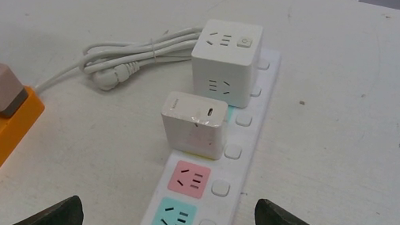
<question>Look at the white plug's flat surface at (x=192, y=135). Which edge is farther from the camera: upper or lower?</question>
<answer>Lower.</answer>
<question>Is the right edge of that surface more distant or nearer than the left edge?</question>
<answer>Nearer.</answer>
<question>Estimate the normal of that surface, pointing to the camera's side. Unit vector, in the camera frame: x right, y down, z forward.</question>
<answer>(-0.29, 0.75, -0.59)</answer>
